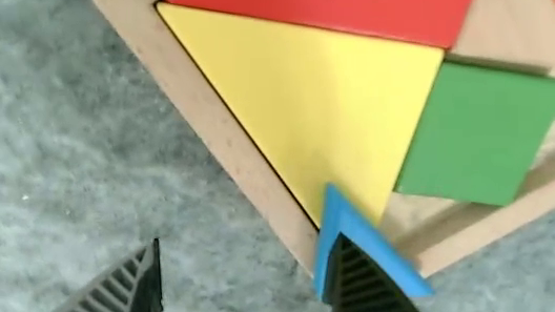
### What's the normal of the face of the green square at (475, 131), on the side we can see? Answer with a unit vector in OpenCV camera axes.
(0.13, 0.42, -0.90)

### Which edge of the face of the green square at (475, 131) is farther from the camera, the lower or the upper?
lower

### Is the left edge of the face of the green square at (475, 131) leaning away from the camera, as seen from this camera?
no

